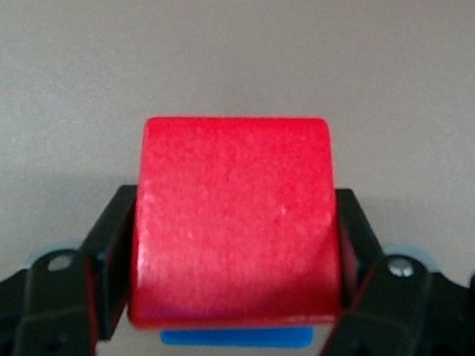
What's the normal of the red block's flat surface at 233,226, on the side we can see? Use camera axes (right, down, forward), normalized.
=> [0.02, -0.19, -0.98]
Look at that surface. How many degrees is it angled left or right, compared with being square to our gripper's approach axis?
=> right by 6°
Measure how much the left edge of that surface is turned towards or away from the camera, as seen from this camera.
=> towards by 1°
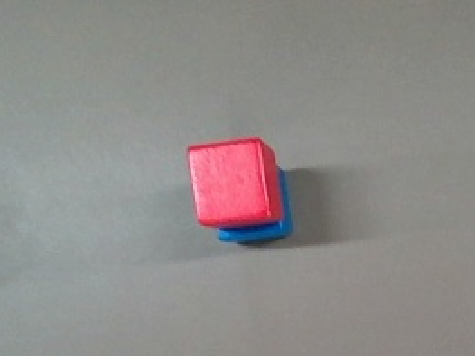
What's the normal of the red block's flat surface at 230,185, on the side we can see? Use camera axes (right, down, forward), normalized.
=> [-0.29, -0.05, -0.96]
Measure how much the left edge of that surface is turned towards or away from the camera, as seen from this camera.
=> away by 17°
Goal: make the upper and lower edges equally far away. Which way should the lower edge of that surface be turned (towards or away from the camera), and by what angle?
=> turn it away from the camera by 2°
